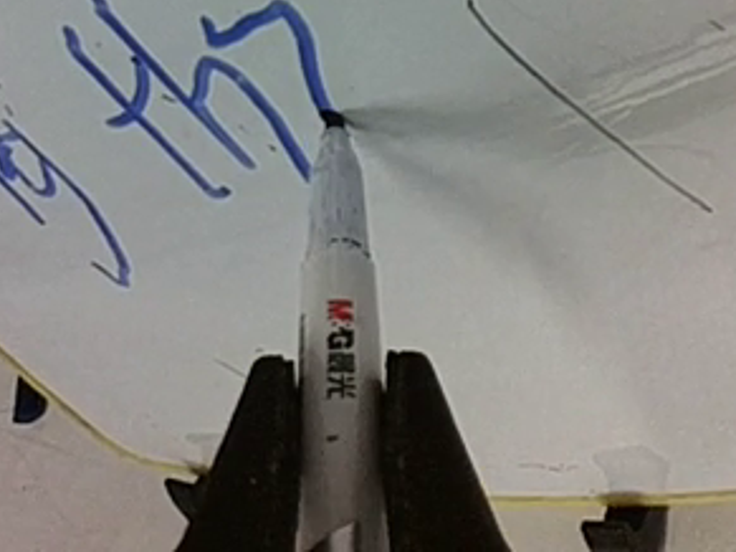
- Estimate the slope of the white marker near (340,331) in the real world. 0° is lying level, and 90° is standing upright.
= 24 degrees
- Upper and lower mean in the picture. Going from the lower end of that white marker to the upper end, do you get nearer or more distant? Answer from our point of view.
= More distant
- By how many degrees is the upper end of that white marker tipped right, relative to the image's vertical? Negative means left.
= -1
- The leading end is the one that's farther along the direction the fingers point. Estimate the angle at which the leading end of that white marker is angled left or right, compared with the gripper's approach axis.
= 1 degree left
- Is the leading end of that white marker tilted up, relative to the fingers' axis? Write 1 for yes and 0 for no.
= 0
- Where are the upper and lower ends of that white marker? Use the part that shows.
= (336,112) and (344,551)
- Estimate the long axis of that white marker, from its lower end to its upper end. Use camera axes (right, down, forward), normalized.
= [-0.04, -0.62, 0.79]
